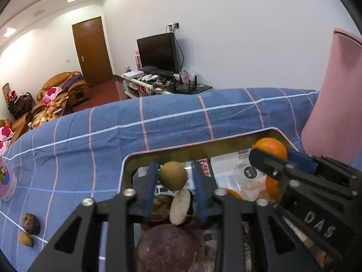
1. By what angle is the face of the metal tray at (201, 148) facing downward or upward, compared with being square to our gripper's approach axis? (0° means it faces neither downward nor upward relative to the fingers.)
Down by 28°
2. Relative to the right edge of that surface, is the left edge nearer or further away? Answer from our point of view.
Nearer
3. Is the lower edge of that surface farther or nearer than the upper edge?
Farther
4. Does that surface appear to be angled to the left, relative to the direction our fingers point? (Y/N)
N
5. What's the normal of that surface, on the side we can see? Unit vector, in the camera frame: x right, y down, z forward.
x=0.18, y=0.71, z=-0.68
